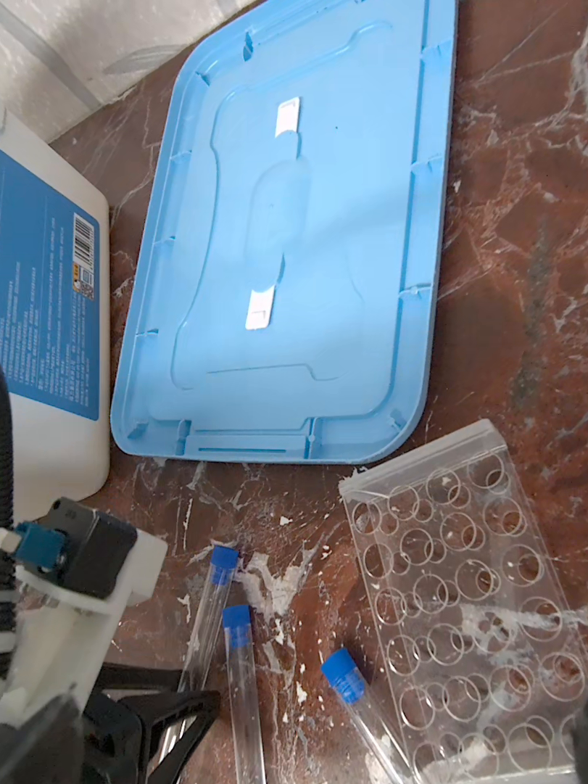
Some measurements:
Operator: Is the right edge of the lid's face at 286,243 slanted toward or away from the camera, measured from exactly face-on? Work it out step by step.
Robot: Normal (right, down, forward): [-0.54, -0.29, -0.79]
Result: Toward the camera
